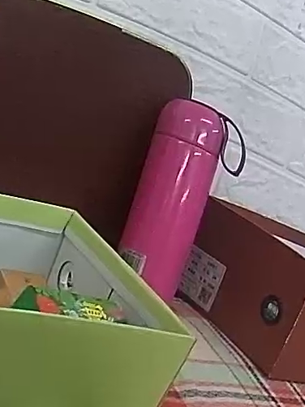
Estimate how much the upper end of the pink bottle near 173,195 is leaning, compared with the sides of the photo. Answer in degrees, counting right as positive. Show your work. Ends: upper 202,103; lower 140,287
Result: 18
